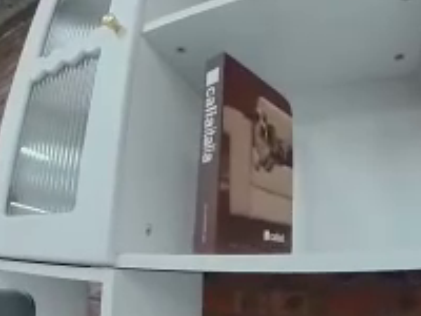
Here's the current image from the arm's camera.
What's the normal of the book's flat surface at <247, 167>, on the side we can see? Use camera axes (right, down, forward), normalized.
(0.71, -0.16, -0.68)

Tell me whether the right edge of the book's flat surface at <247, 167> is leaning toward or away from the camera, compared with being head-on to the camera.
away

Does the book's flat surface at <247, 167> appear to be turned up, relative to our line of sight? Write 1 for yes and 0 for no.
1

